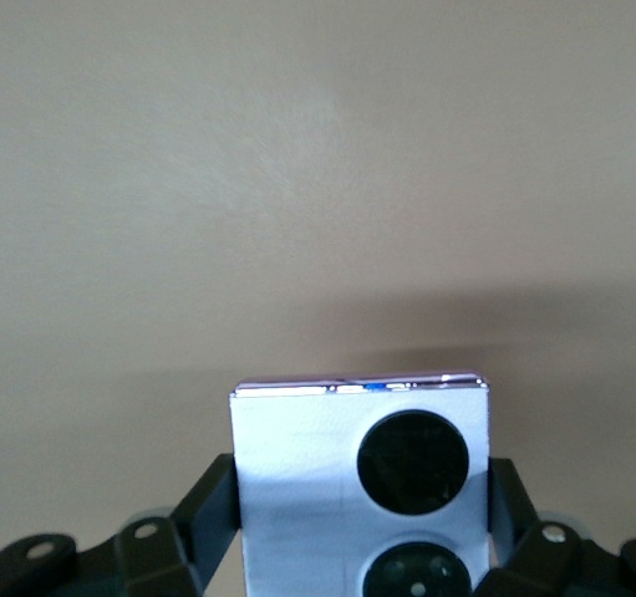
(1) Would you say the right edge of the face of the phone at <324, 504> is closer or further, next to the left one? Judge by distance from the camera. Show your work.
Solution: Normal (right, down, forward): x=-0.21, y=0.10, z=-0.97
Result: Closer.
